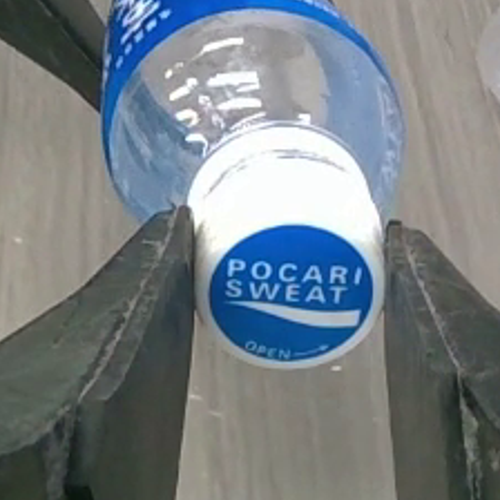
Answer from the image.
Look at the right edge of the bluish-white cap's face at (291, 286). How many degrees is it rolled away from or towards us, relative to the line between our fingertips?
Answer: Away by 4°.
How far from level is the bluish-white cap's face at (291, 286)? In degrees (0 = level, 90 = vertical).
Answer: 52°.
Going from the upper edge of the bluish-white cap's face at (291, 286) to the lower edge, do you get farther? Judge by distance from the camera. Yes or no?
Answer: Yes.
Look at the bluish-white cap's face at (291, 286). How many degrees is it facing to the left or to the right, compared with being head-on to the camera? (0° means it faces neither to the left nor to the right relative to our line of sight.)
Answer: Right by 4°.
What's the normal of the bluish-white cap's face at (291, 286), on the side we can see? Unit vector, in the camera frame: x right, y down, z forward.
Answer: x=0.02, y=0.41, z=-0.91
